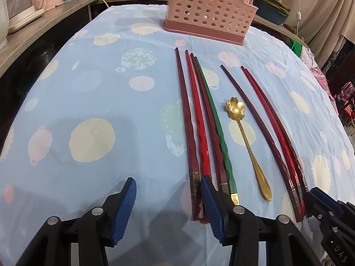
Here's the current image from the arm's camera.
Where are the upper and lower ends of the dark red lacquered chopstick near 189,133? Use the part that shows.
176,47 and 198,219
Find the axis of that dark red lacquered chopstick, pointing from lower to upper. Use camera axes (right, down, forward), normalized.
x=-0.07, y=-0.85, z=0.52
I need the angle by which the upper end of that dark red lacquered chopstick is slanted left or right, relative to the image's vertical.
left by 7 degrees
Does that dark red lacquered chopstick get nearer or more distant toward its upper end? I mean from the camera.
more distant
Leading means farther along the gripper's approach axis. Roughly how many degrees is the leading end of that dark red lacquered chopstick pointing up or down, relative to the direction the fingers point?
up by 45 degrees
